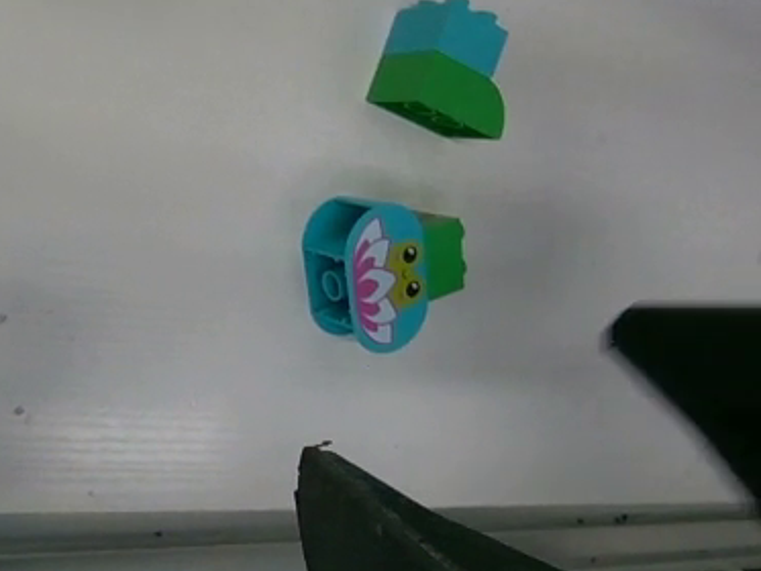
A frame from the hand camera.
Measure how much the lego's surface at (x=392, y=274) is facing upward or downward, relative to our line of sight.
14° downward
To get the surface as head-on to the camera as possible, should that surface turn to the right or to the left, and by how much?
turn it 41° to the left
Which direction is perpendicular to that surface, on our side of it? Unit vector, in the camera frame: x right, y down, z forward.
[0.63, 0.20, -0.75]
